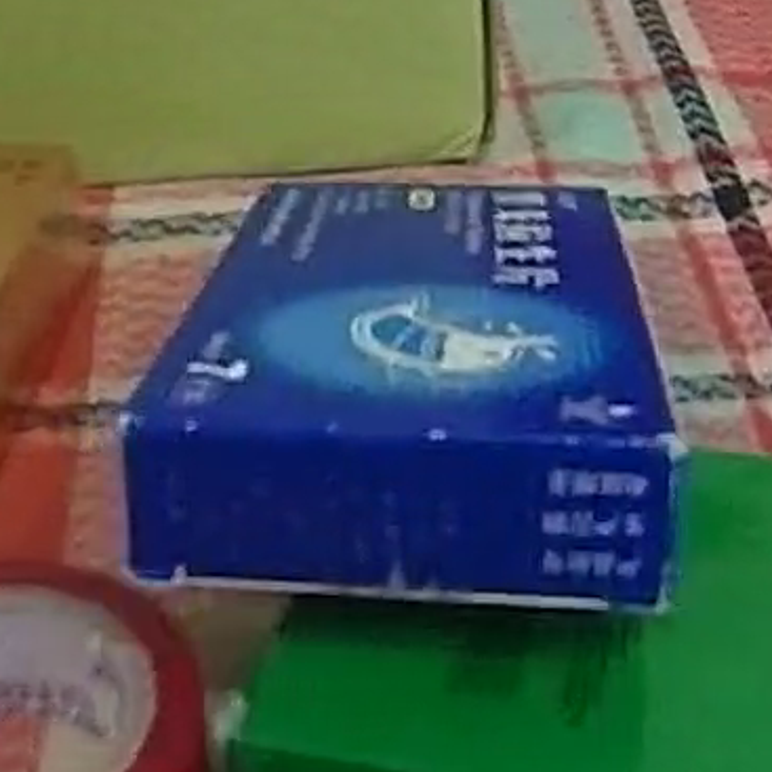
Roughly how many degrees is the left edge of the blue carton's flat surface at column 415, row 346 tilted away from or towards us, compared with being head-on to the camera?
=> 1 degree away.
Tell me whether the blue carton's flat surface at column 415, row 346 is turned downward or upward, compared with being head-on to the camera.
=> Up.
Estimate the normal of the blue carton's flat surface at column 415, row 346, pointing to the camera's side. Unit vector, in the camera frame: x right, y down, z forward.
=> x=-0.01, y=-0.89, z=-0.46
